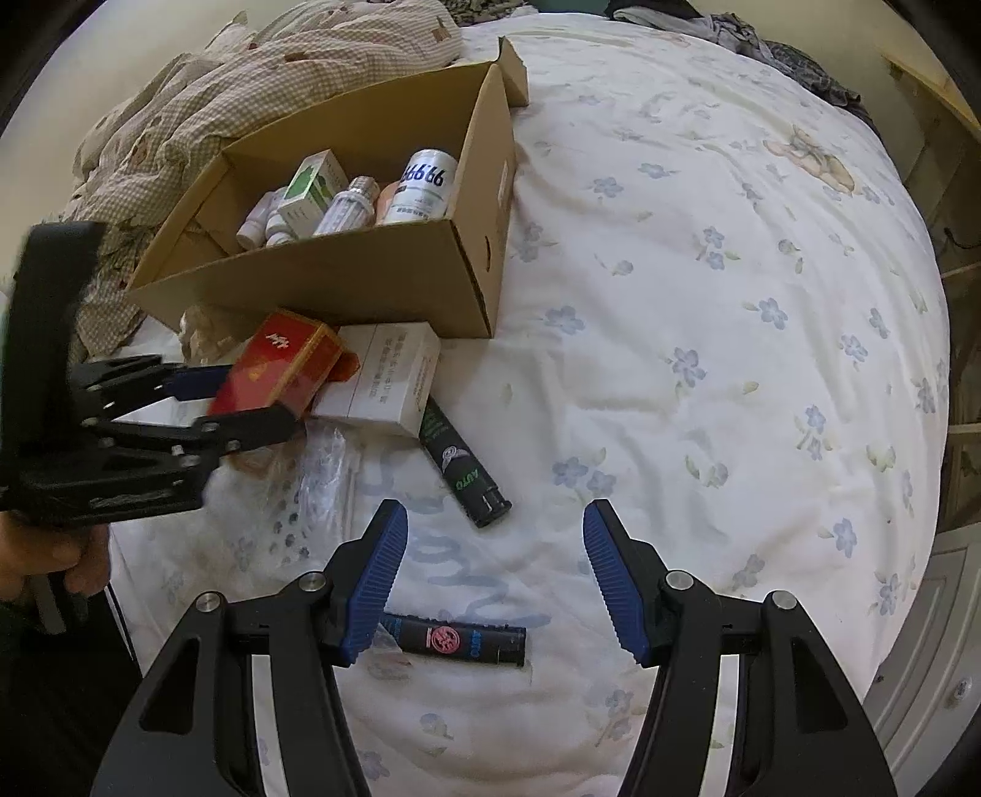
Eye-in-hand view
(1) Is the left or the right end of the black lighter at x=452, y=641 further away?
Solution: The left end.
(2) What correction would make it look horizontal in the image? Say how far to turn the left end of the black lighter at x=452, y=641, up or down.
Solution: Turn it 9° down.
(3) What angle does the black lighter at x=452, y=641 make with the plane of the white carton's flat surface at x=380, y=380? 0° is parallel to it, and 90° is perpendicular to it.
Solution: 2°.
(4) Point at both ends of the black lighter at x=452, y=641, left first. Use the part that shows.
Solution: x=379, y=627 and x=526, y=650
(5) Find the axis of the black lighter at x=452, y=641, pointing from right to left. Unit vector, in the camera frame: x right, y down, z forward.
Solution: x=-0.99, y=-0.04, z=0.14
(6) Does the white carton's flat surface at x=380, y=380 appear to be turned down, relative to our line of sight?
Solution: No.
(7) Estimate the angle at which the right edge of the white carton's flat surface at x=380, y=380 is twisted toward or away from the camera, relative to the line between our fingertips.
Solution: 8° toward the camera.
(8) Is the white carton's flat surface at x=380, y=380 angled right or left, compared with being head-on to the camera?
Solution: Left.
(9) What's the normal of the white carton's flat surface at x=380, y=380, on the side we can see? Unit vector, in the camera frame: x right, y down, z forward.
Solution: x=-0.14, y=-0.40, z=-0.91
